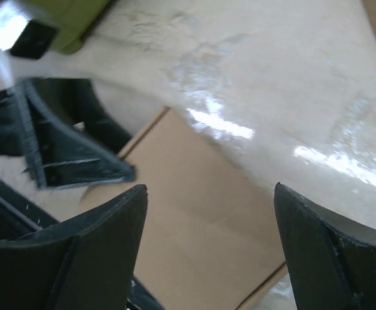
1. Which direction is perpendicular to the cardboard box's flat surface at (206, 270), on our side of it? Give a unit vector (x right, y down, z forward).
x=-0.24, y=0.05, z=-0.97
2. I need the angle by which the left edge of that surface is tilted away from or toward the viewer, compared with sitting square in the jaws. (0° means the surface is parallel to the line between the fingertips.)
away by 9°
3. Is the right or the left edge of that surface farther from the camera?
left
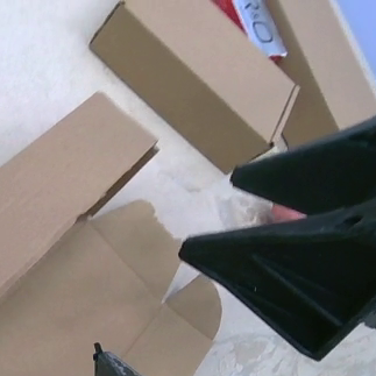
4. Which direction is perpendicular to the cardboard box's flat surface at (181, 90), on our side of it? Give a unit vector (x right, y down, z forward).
x=-0.25, y=0.60, z=-0.76
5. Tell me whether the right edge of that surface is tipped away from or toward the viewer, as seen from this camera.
toward
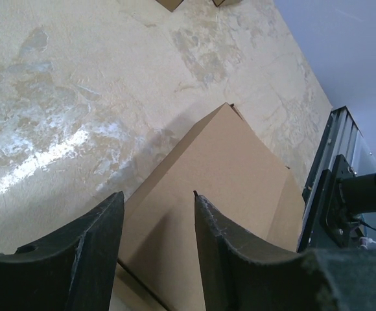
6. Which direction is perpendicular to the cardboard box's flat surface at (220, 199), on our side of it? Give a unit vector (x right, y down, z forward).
x=0.57, y=-0.36, z=-0.74
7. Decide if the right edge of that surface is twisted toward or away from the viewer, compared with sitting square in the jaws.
away
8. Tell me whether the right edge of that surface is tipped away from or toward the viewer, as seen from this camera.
away
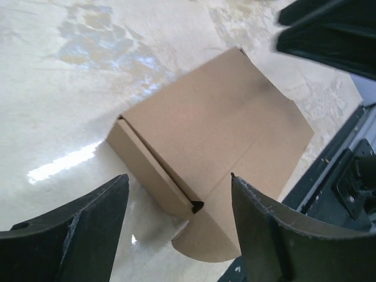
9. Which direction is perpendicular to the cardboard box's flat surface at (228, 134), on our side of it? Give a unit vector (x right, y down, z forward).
x=0.41, y=-0.40, z=-0.82
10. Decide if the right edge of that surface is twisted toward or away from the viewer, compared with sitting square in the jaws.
away
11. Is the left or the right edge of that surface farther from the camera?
right
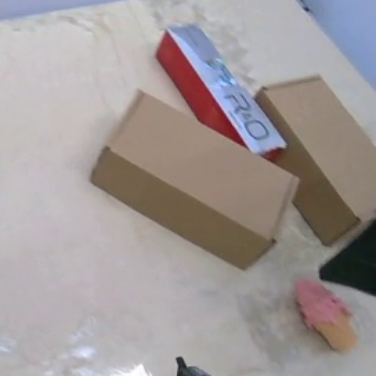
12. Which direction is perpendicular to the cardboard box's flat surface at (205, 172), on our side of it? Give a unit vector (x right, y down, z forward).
x=0.40, y=-0.55, z=-0.73
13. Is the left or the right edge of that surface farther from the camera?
right
